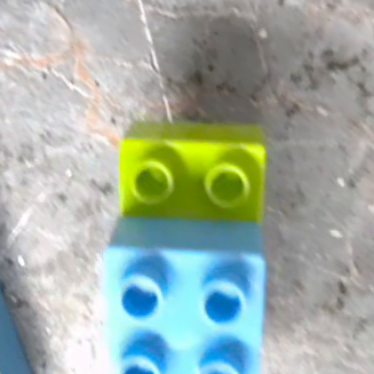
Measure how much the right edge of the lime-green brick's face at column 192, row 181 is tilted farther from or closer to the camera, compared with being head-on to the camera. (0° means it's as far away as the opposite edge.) 2° closer
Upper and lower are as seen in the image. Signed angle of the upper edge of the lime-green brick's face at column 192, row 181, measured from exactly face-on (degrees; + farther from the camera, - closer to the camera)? -12
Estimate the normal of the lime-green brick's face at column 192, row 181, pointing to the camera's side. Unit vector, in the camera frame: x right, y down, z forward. [-0.04, 0.21, -0.98]
